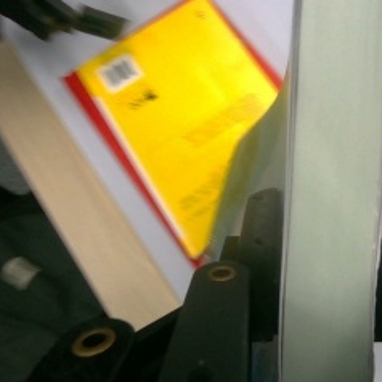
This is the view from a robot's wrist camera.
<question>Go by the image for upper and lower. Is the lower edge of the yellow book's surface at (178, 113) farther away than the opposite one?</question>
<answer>No</answer>
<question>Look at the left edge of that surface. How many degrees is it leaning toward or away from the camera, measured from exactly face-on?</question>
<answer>18° away</answer>
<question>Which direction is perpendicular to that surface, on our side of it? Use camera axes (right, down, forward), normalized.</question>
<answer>x=-0.26, y=-0.22, z=-0.94</answer>
